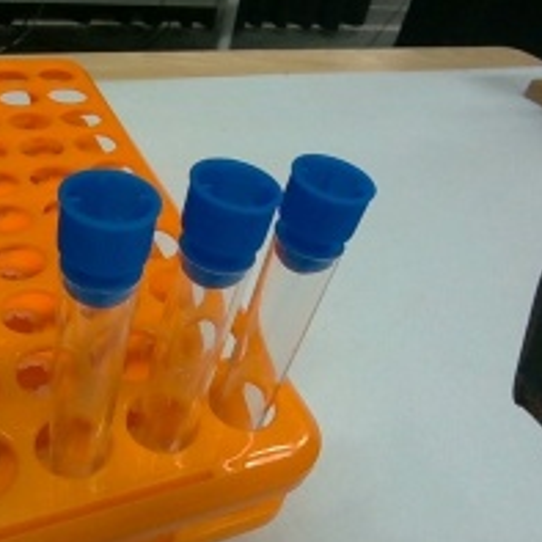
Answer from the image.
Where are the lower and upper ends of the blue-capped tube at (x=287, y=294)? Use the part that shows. (x=230, y=424) and (x=345, y=162)
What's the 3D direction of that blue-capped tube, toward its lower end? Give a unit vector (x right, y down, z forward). x=-0.28, y=0.72, z=0.63
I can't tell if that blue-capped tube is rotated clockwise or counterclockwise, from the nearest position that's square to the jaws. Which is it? clockwise
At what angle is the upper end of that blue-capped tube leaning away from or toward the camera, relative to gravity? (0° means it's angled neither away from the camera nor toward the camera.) toward by 1°
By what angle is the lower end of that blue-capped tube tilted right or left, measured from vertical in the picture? left by 24°
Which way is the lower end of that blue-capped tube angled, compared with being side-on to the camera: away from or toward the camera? away
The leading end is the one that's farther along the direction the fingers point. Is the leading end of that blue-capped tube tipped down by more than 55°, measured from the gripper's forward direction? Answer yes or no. yes
